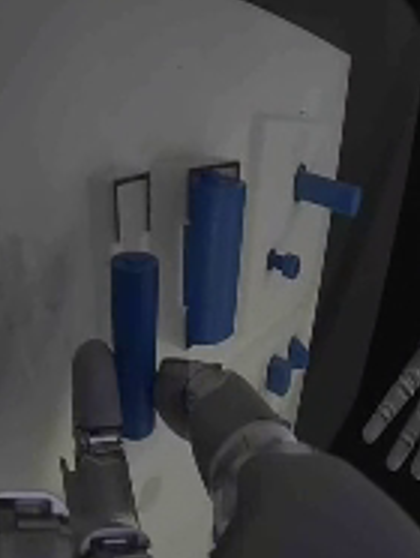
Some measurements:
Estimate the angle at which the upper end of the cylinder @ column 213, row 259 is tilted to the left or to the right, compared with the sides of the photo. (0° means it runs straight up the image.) 3° to the right
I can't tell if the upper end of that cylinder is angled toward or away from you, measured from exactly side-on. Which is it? toward me
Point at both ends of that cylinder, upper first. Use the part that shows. column 217, row 169 and column 208, row 347
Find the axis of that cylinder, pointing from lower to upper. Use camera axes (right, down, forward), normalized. [0.06, -0.93, -0.37]
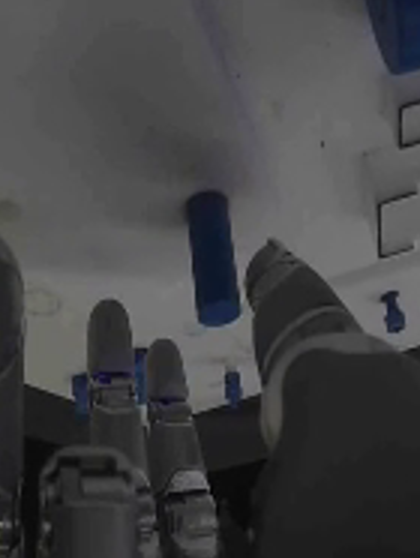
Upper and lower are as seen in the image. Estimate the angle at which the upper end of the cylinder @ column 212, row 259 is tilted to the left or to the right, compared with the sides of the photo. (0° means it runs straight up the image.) 6° to the left
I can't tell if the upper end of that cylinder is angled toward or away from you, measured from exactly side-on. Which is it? away from me
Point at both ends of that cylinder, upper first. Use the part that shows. column 205, row 193 and column 220, row 326
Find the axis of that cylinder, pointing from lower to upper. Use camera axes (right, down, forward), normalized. [-0.12, -0.88, 0.47]
